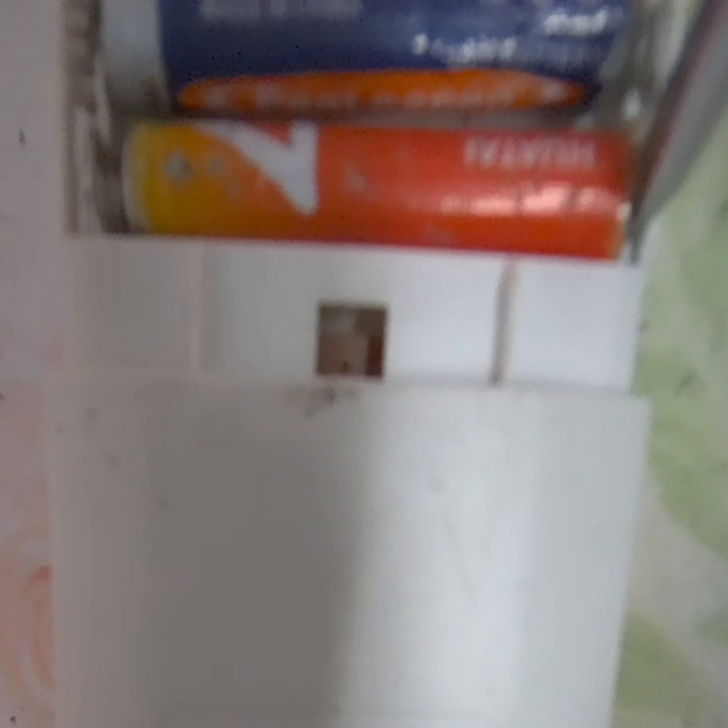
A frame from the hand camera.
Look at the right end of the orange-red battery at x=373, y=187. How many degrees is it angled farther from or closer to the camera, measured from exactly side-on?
Closer by 1°

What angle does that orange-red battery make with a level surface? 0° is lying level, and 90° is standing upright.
21°

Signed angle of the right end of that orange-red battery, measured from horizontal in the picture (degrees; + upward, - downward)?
-3

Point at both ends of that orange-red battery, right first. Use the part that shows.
x=631, y=202 and x=120, y=172

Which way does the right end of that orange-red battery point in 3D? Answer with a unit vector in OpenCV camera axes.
(1.00, 0.07, -0.02)

